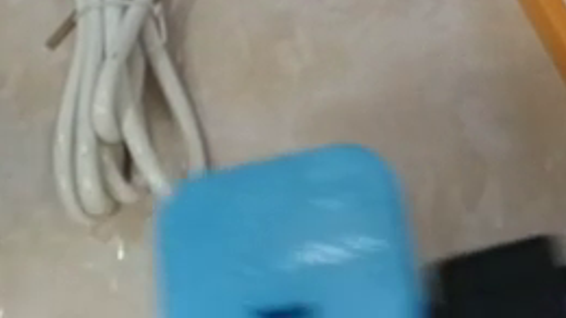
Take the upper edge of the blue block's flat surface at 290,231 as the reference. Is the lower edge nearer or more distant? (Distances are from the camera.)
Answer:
Nearer.
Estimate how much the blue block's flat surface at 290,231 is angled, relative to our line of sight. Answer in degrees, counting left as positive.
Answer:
13
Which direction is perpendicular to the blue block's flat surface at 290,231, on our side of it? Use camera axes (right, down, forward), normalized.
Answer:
[-0.21, -0.37, -0.90]
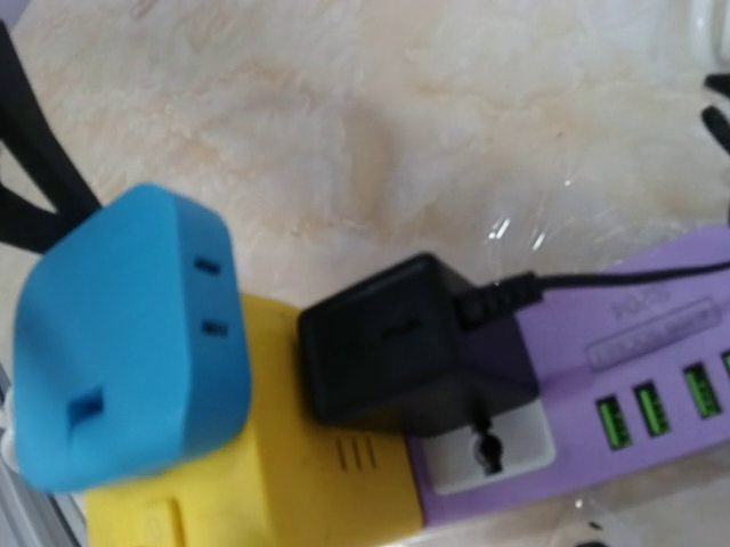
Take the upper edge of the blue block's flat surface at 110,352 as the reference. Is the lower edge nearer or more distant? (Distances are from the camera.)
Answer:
Nearer.
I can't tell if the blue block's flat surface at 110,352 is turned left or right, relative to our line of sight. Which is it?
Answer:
Left.
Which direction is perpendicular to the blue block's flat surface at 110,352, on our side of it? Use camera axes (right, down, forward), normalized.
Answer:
[-0.51, -0.27, -0.82]
